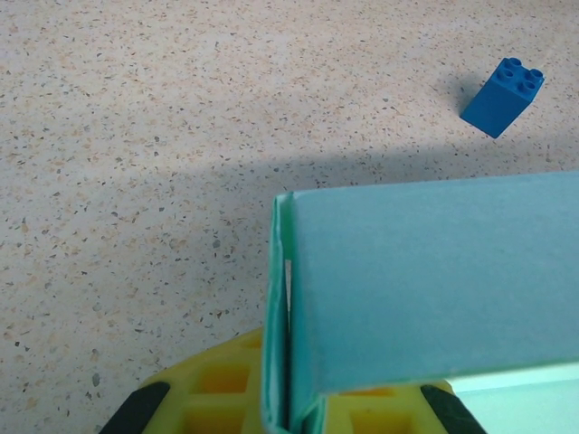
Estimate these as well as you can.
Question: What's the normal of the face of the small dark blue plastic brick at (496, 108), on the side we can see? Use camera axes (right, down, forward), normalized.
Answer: [-0.60, 0.68, -0.43]

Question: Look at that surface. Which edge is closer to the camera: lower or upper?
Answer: The upper edge.

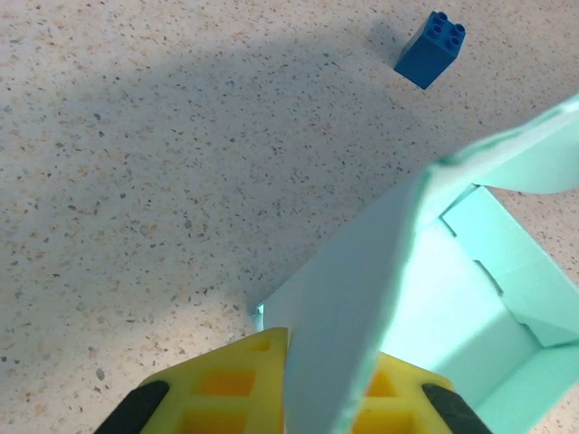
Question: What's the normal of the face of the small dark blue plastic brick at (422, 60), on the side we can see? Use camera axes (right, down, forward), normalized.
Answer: [-0.43, 0.81, -0.40]

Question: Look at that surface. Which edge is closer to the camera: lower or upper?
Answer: The upper edge.

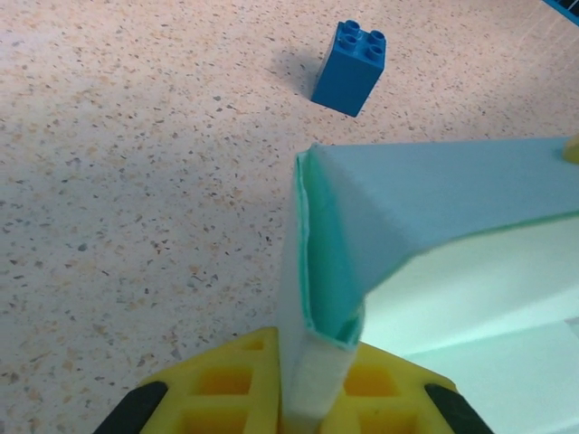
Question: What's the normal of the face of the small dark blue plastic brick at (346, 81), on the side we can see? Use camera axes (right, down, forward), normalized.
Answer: [-0.19, 0.82, -0.55]

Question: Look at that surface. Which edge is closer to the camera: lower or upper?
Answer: The upper edge.

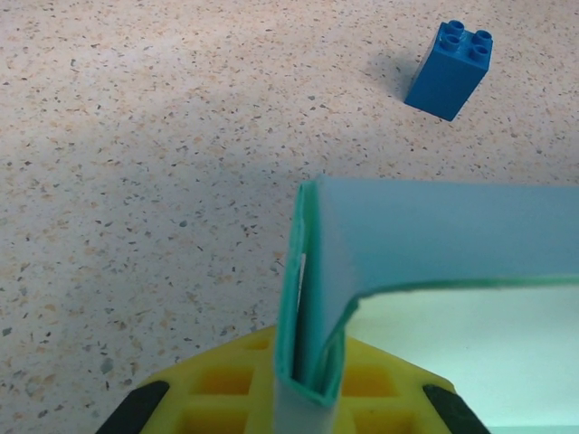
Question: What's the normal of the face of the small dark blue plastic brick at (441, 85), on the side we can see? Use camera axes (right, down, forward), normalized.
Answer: [-0.38, 0.78, -0.50]

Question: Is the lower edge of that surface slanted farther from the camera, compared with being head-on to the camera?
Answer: Yes.

